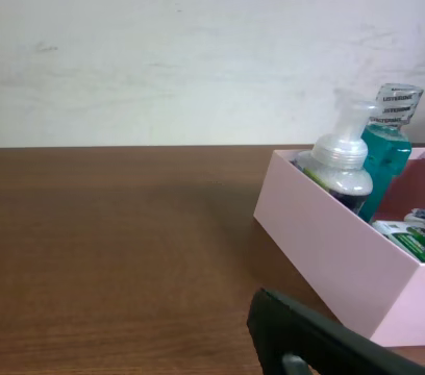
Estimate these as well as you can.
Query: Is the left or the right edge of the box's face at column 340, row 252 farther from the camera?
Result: The left edge.
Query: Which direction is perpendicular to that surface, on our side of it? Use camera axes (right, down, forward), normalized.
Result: (-0.92, 0.04, -0.38)
